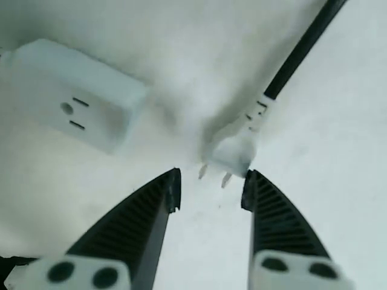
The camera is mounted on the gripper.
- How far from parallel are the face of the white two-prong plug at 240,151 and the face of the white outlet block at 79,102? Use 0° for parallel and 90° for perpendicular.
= 8°.
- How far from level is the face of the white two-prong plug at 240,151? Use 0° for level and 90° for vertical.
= 10°.
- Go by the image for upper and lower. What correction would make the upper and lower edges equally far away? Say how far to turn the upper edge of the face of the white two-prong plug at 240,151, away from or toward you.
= Turn it 28° away from me.
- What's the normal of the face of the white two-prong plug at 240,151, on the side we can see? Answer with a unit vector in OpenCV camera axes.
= (-0.13, 0.45, -0.88)
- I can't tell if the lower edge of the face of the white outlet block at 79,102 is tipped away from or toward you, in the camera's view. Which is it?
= Away from me.
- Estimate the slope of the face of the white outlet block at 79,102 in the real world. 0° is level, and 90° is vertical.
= 2°.
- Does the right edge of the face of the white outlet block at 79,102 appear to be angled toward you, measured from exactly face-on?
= Yes.
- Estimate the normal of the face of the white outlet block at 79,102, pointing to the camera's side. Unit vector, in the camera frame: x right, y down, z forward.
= (-0.18, 0.56, -0.81)
